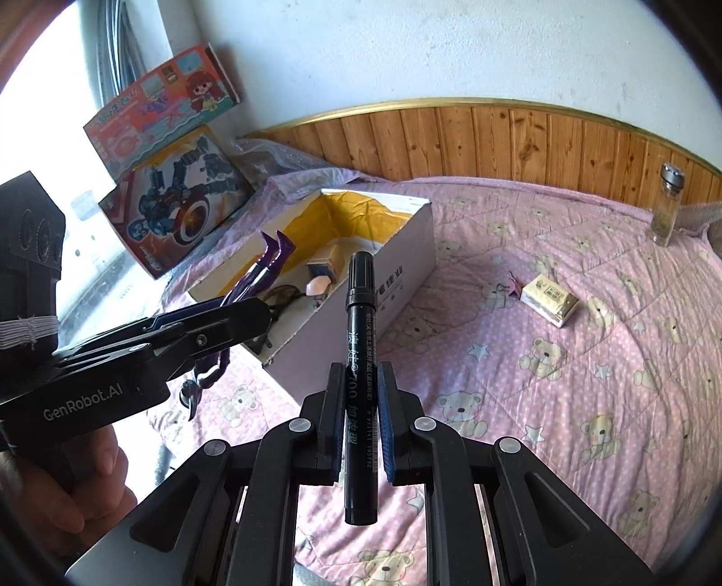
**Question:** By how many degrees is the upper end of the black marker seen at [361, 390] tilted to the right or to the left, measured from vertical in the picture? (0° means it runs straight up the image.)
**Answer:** left by 1 deg

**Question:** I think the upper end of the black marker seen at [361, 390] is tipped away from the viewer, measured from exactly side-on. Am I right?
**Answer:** yes

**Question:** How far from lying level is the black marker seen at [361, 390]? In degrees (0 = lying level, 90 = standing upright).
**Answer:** 13 deg

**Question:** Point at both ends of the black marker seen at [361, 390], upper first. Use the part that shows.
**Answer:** [359, 251] and [363, 525]

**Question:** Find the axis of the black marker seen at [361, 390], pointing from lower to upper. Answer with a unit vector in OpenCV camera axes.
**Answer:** x=-0.02, y=-0.84, z=0.55

